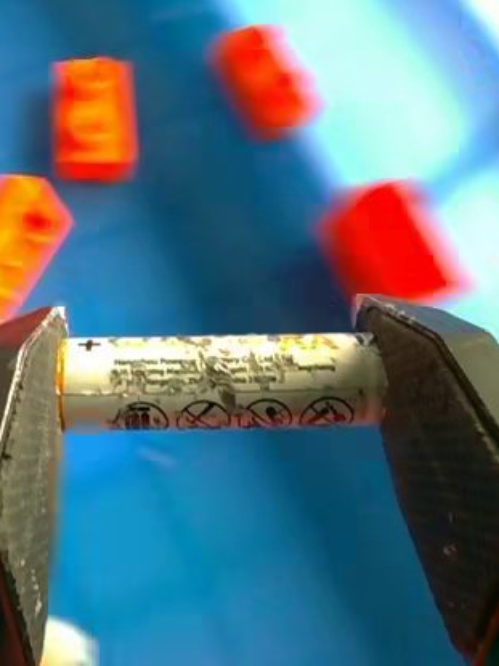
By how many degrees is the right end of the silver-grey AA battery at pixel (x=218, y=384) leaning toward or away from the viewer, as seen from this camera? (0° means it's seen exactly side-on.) away by 9°
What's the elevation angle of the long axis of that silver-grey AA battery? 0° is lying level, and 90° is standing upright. 6°
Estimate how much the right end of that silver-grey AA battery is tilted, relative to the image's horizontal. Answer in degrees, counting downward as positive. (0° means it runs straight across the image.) -3
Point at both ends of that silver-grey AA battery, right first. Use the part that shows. (x=385, y=376) and (x=59, y=391)
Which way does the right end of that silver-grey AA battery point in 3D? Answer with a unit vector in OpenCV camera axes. (0.98, -0.05, 0.19)
